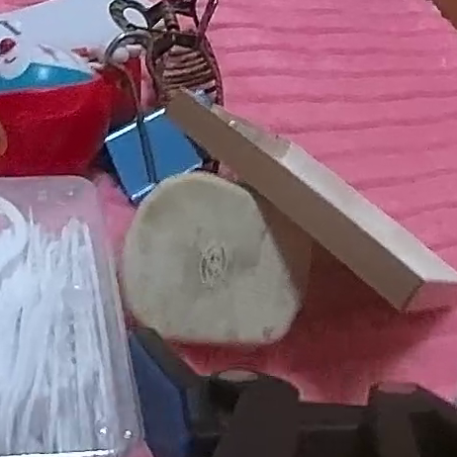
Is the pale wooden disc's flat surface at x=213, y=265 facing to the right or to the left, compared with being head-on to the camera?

To the right.

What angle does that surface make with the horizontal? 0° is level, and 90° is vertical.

44 deg.

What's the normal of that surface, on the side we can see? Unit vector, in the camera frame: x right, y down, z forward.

[0.17, -0.03, -0.99]

